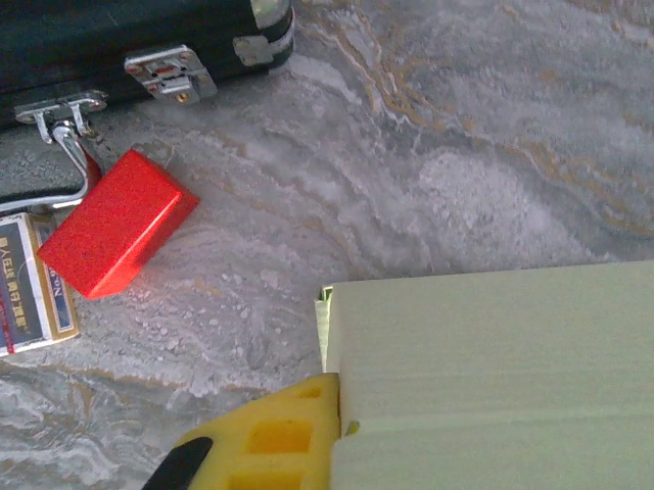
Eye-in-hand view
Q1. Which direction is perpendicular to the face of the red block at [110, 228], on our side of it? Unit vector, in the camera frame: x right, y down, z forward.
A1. (0.05, 0.00, -1.00)

